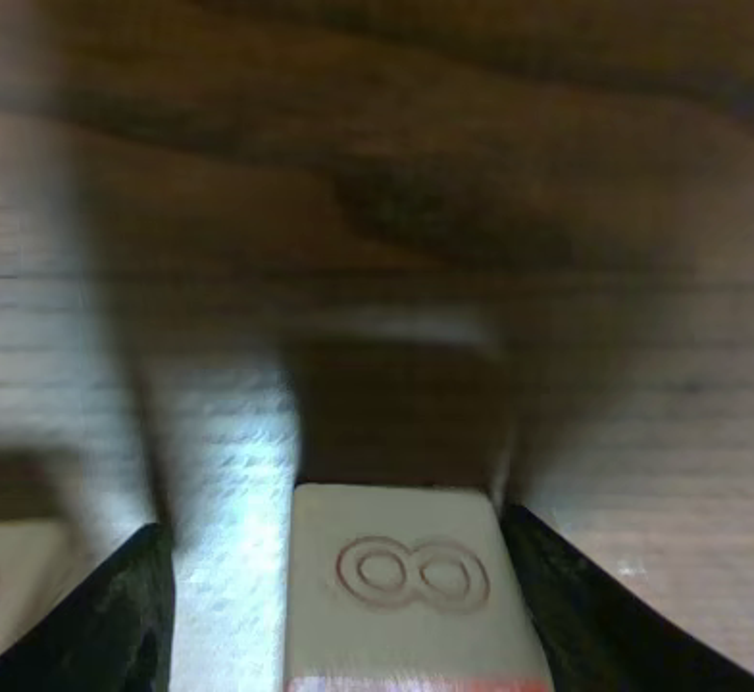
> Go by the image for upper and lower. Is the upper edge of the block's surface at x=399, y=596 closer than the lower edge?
no
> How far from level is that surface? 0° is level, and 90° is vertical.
89°
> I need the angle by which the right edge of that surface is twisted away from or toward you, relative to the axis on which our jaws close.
away by 1°
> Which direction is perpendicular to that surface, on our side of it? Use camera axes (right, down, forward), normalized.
[0.07, -0.89, -0.45]
